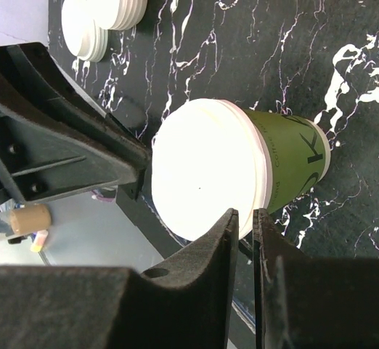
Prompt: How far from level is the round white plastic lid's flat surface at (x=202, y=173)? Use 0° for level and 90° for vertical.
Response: 10°.

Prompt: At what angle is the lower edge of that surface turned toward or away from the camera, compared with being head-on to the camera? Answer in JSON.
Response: {"direction": "away", "degrees": 5}

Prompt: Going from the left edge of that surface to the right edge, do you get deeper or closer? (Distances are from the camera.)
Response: Closer.

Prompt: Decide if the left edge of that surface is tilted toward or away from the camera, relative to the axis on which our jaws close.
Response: Away.

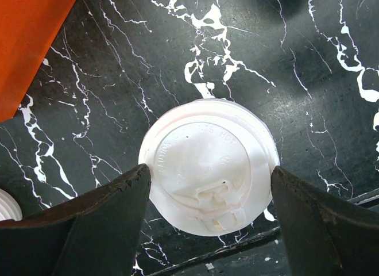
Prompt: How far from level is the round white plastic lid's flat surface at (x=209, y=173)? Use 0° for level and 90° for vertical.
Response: 3°.

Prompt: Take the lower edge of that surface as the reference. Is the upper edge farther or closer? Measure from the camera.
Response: Closer.

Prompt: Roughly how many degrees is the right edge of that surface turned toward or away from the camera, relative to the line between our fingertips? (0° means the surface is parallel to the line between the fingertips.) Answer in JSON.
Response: {"direction": "toward", "degrees": 4}

